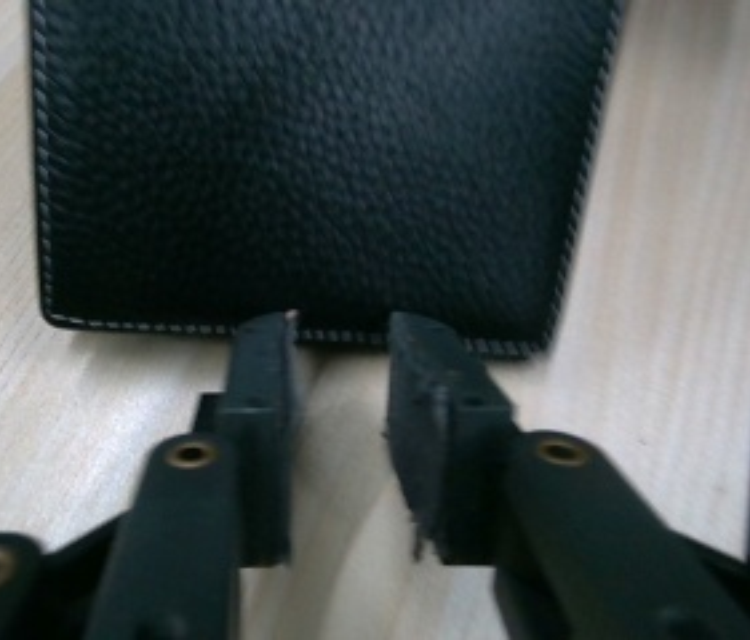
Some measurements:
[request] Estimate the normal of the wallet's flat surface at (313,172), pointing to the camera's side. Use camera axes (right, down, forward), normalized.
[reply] (0.15, 0.28, -0.95)
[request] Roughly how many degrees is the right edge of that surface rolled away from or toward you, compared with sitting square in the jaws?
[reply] 1° away from me
